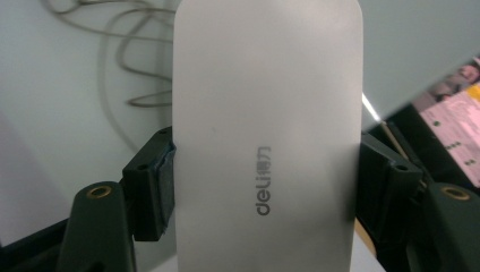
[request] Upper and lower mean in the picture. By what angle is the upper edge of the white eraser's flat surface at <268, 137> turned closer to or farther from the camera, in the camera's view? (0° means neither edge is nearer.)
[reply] 6 degrees closer to the camera.
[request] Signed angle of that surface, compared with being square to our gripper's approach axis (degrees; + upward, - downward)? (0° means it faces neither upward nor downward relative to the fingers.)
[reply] 12
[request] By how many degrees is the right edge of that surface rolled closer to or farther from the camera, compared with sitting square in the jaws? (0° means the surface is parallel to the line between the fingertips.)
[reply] 2 degrees closer to the camera.
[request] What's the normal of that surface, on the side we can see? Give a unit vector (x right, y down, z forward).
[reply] x=-0.03, y=0.10, z=-0.99
